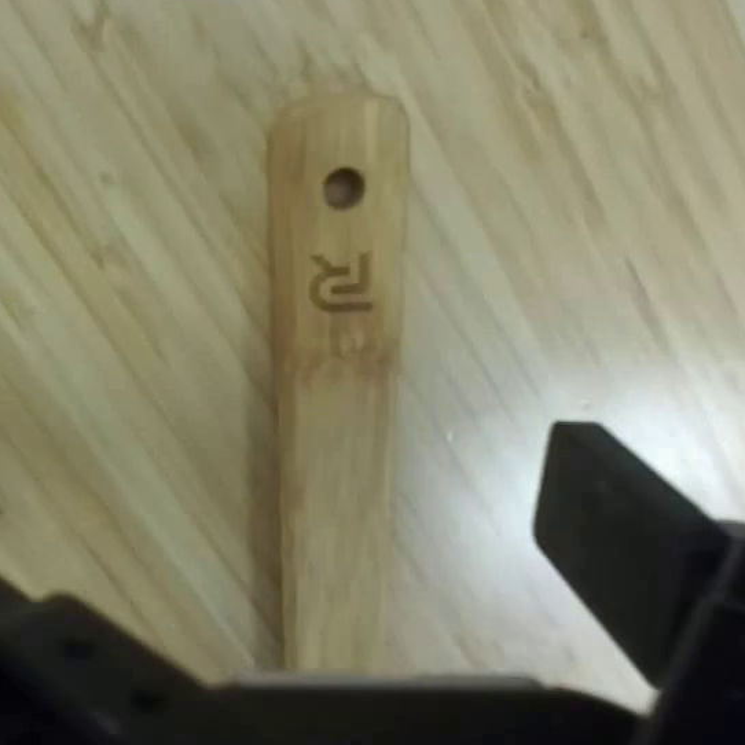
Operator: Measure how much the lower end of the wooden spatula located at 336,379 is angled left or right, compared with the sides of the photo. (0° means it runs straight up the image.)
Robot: 0°.
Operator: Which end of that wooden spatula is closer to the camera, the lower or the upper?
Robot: Upper.
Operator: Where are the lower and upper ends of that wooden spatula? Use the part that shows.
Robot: 338,673 and 334,94
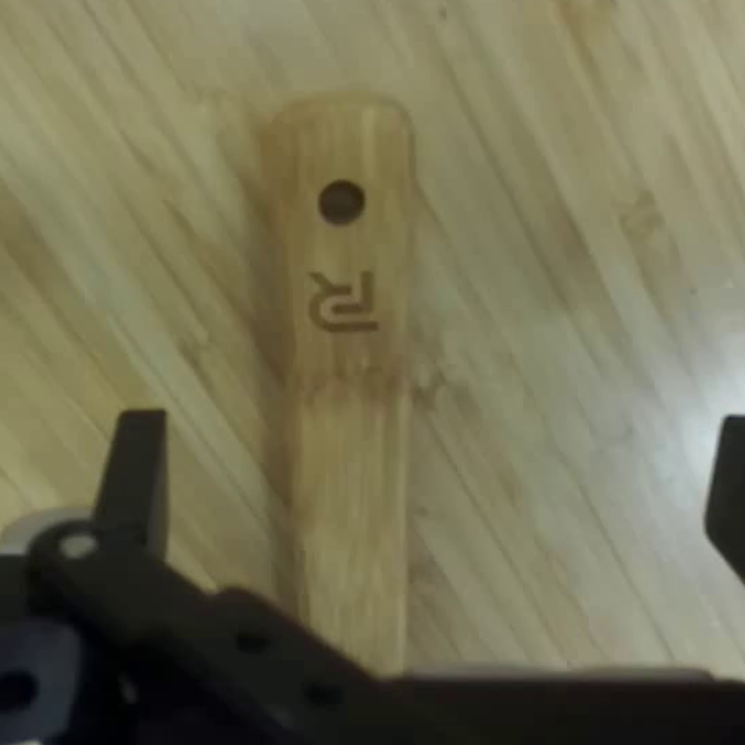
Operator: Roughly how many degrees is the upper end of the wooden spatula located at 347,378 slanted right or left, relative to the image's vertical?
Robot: 1° left.
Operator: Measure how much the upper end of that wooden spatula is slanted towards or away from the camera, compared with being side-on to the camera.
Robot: 33° towards.
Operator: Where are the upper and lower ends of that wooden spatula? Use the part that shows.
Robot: 344,94 and 350,671
